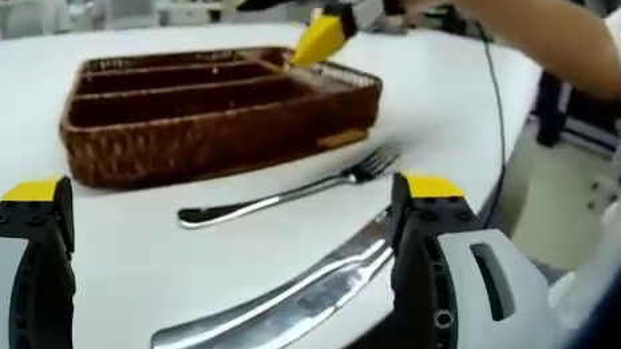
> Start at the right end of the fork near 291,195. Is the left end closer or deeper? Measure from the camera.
closer
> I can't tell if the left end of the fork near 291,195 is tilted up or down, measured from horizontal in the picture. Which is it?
down
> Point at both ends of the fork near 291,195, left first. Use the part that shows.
178,220 and 400,154
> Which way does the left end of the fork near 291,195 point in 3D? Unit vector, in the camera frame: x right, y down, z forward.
(-0.82, 0.23, -0.52)
